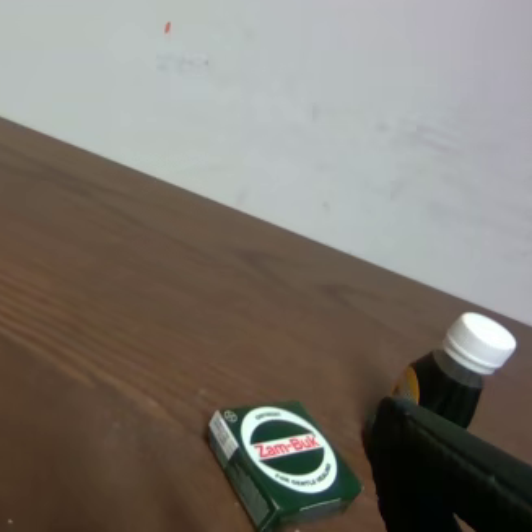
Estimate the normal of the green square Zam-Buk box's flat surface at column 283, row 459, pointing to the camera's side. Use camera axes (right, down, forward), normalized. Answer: (0.36, -0.80, -0.48)
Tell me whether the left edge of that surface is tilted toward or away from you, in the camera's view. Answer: Toward me
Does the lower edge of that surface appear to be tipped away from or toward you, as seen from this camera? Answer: Toward me
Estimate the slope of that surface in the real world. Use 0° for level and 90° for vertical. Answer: 2°
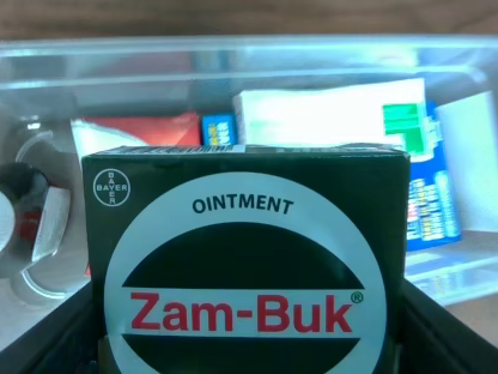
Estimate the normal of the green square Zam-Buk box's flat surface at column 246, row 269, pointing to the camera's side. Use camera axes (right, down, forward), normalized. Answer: (-0.03, 0.13, -0.99)
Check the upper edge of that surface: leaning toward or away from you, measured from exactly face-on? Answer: Toward me
